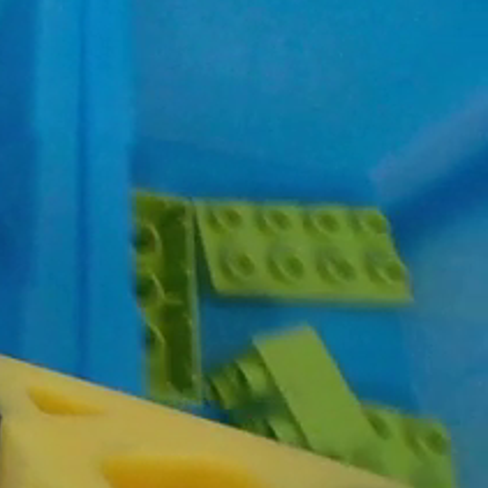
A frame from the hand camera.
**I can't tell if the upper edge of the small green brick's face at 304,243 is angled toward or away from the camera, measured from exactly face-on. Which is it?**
Away.

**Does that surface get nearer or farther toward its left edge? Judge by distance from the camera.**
Nearer.

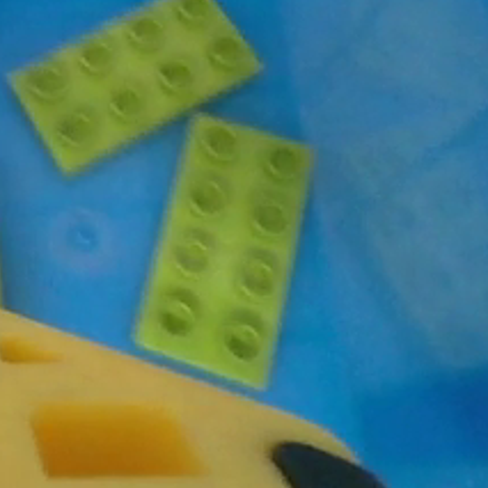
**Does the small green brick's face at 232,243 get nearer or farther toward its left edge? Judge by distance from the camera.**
Nearer.

